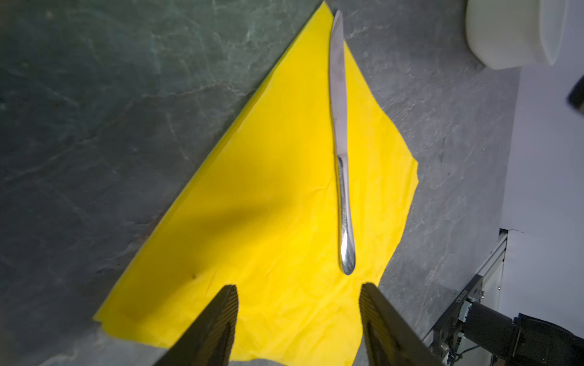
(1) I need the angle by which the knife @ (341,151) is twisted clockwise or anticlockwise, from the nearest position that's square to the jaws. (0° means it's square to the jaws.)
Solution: 6° anticlockwise
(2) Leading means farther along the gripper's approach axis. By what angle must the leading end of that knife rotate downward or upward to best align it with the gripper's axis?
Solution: Turn it 75° down
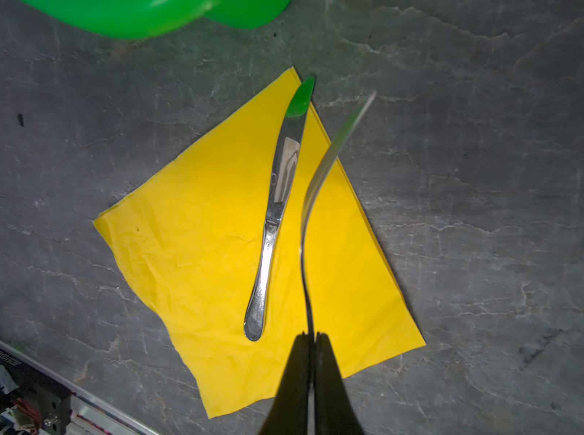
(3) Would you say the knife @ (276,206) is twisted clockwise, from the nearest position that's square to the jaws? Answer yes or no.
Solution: Yes
